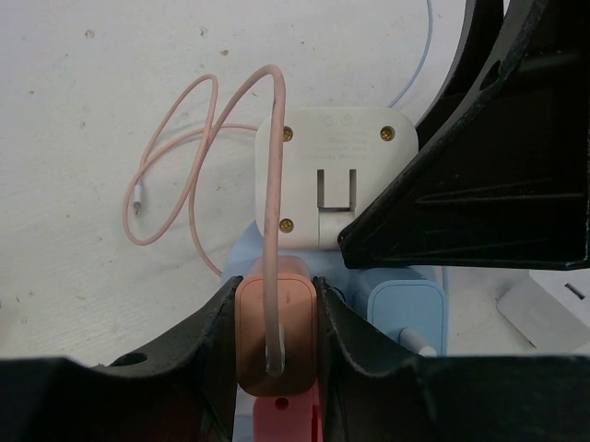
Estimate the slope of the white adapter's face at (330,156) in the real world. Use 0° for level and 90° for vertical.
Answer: 18°
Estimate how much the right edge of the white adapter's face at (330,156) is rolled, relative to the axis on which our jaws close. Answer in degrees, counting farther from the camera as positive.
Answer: 3
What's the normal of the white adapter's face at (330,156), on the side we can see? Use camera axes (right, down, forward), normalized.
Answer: (0.04, 0.01, -1.00)
